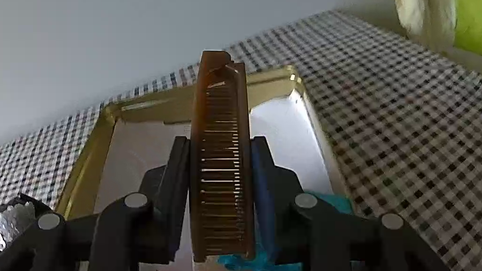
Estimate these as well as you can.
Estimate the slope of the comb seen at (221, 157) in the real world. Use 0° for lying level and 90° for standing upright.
21 deg
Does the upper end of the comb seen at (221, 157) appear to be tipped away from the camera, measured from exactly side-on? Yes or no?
yes
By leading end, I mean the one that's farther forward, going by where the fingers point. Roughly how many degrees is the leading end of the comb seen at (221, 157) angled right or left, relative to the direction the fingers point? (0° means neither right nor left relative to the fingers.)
0 deg
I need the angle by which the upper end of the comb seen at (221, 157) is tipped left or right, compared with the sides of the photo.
0 deg
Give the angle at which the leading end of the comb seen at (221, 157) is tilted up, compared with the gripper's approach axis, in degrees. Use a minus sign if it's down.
37
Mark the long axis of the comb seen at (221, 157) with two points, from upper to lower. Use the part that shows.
(220, 51) and (221, 262)
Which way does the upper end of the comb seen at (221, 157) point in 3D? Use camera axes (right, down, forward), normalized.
[-0.04, -0.90, 0.43]
